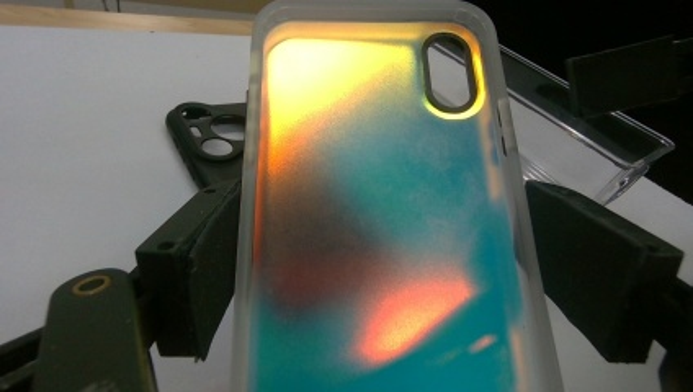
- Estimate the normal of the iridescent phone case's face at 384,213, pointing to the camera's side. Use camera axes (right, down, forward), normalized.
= x=-0.01, y=-0.23, z=-0.97
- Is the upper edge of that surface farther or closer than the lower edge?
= Farther.
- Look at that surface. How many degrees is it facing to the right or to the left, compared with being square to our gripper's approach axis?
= 0 degrees.
